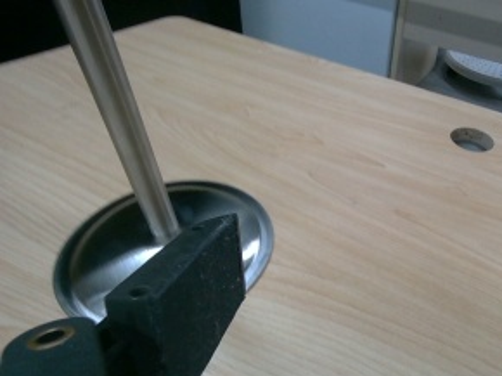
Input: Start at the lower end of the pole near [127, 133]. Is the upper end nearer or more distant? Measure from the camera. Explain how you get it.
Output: Ends: upper [75, 0]; lower [170, 243]
Axis, lower to upper (right, down, forward): x=-0.12, y=-0.78, z=-0.61
Result: Nearer
